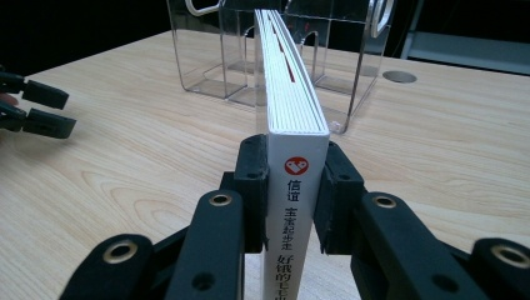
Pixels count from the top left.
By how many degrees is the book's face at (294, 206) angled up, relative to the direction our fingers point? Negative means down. -13
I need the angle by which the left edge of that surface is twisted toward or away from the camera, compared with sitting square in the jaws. toward by 2 degrees
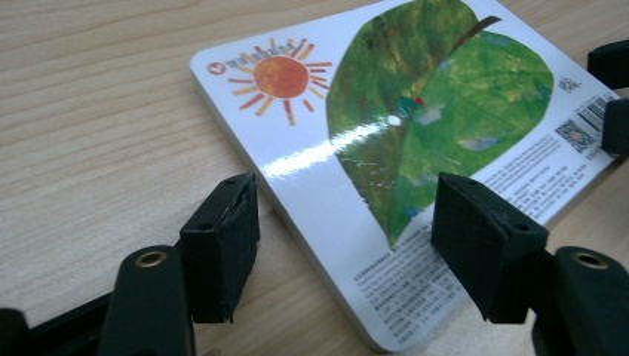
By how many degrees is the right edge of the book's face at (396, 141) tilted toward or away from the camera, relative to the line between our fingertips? away by 9 degrees
